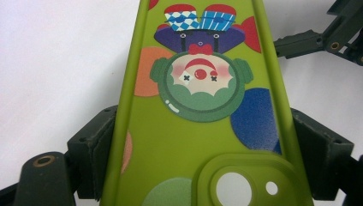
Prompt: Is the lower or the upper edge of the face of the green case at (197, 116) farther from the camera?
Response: the upper edge

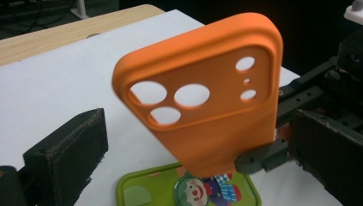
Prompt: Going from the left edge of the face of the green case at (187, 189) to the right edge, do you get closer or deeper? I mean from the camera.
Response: deeper

